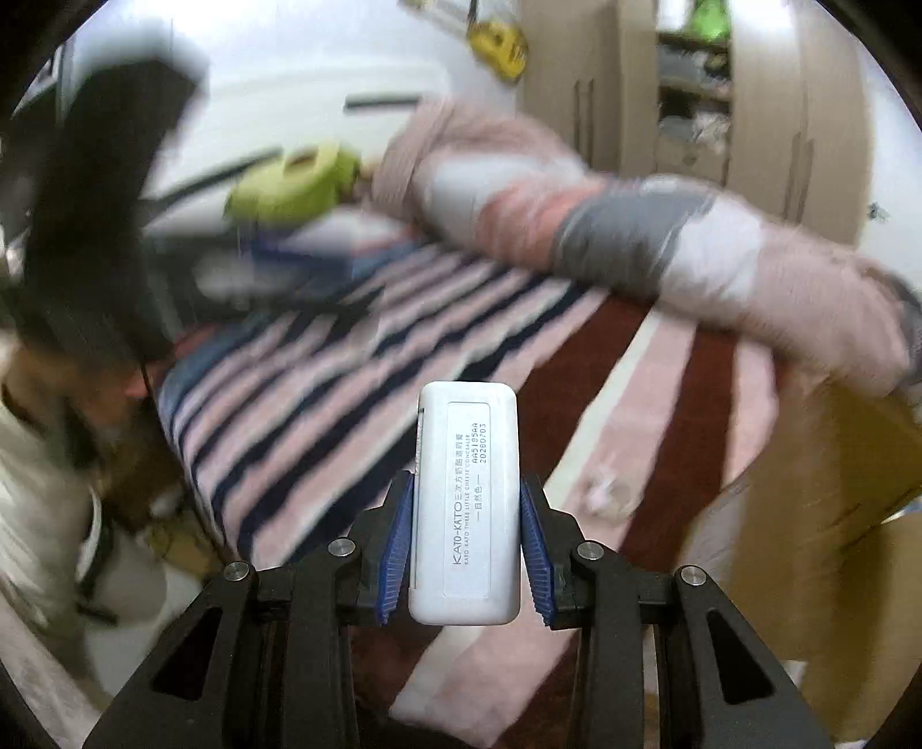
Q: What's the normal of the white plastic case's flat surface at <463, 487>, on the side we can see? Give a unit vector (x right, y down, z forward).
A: [0.00, -0.54, -0.84]
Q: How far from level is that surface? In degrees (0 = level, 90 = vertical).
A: 17°
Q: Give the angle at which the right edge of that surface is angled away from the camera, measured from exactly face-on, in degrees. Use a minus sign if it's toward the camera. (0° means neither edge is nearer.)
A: 0
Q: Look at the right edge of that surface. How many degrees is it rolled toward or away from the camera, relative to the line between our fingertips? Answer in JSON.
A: {"direction": "none", "degrees": 0}
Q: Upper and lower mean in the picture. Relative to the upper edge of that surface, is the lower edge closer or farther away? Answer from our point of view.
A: Closer
